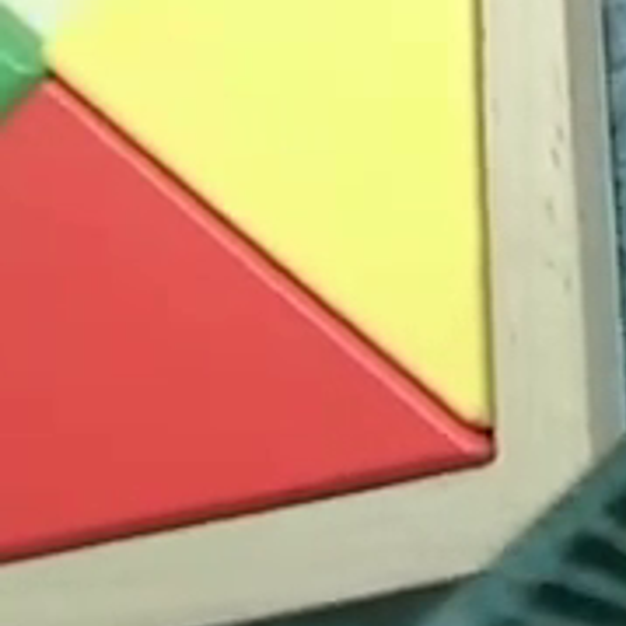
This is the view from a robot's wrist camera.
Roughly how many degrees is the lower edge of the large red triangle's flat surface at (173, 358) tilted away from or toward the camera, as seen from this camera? toward by 9 degrees
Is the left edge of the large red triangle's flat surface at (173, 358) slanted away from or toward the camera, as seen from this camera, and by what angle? away by 39 degrees
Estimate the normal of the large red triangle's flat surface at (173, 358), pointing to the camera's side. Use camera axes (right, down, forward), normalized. x=-0.57, y=-0.13, z=-0.81
